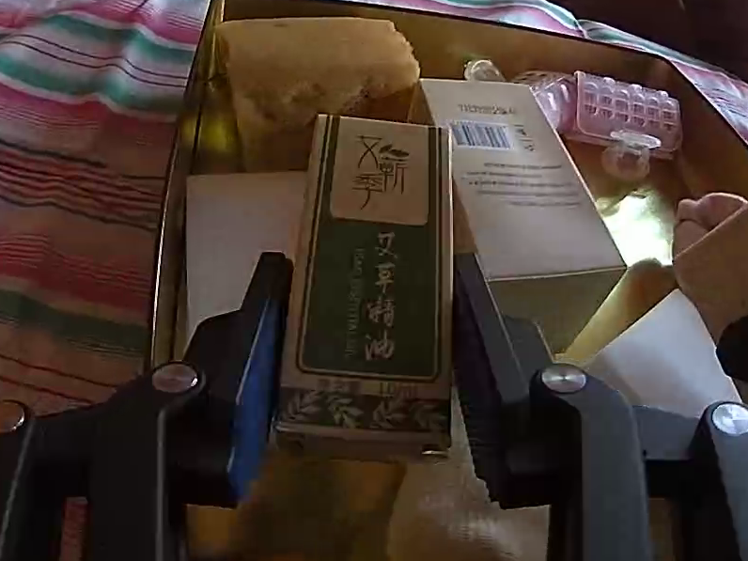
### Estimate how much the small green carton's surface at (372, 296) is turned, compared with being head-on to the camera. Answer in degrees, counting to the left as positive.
-5

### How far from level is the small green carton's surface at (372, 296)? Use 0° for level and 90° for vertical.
18 deg

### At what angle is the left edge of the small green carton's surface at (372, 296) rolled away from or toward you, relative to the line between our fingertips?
3 deg toward me

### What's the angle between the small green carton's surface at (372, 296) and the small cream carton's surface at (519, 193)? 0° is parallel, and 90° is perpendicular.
16 deg

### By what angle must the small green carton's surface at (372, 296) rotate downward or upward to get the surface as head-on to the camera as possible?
turn it 20 deg downward

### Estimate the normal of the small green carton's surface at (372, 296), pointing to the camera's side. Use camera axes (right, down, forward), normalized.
(0.08, -0.36, -0.93)

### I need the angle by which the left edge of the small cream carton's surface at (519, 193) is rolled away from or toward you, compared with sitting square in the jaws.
10 deg toward me

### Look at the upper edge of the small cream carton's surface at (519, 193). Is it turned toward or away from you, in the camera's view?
away from me

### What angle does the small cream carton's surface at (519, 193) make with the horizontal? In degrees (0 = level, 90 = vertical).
4 deg

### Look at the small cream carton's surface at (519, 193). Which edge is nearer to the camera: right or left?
the left edge

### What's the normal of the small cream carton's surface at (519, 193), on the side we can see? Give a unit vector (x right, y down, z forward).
(0.19, -0.58, -0.80)

